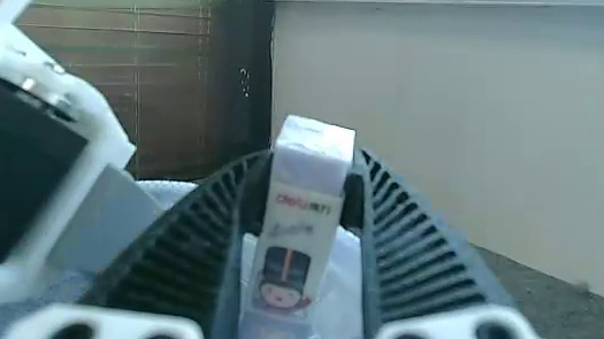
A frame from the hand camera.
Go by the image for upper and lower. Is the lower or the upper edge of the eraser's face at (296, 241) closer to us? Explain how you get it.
Normal (right, down, forward): (-0.10, 0.42, -0.90)
Result: Upper
